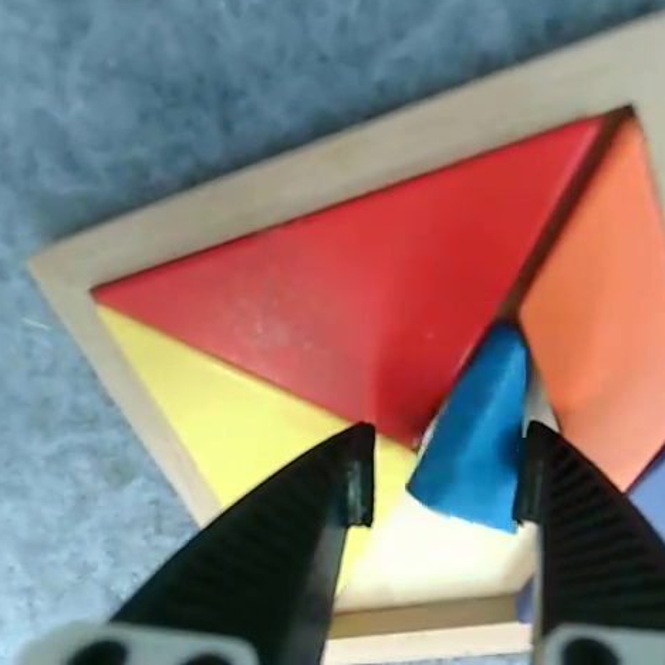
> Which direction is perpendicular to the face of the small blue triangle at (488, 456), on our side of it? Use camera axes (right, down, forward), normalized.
(0.29, 0.26, -0.92)
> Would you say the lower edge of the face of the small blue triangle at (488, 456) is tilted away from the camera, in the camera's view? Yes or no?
yes
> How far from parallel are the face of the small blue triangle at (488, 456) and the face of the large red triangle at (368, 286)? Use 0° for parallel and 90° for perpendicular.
36 deg
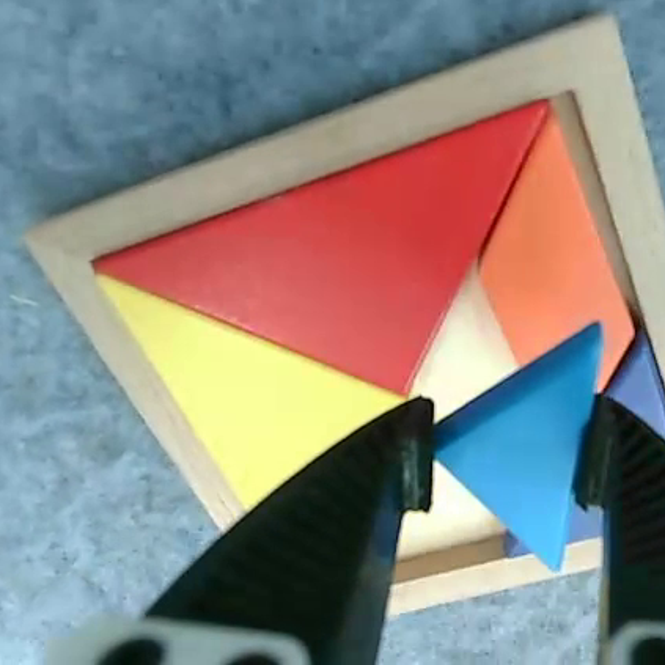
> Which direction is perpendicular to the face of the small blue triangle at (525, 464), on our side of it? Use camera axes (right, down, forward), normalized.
(-0.14, 0.42, -0.89)
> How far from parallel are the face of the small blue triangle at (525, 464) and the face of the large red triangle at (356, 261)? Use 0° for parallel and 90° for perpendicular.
6 deg
